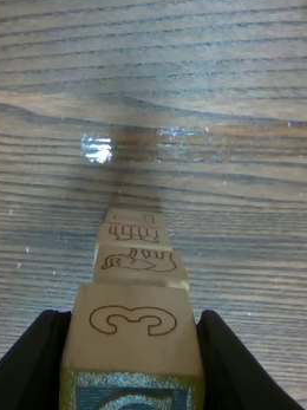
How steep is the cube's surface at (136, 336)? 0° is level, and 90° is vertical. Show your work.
Normal (right, down, forward): [0.11, -0.90, -0.43]
Up: [0.06, 0.20, -0.98]
Result: 76 deg

